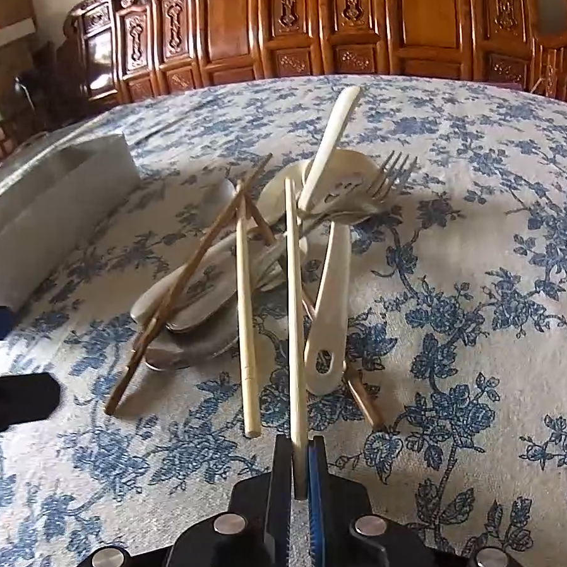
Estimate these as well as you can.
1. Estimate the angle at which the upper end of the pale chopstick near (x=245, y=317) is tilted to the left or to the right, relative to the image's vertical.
Left by 3°.
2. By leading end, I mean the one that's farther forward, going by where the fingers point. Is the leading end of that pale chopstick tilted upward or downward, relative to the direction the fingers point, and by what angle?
Up by 37°.
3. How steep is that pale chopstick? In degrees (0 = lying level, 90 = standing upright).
2°.
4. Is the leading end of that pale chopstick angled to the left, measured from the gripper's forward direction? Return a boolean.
True
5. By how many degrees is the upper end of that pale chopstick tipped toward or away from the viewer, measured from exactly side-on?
Away by 49°.
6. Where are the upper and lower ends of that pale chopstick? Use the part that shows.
(x=241, y=196) and (x=253, y=437)
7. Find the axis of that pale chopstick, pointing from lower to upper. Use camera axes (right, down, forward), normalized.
x=-0.10, y=-0.66, z=0.74
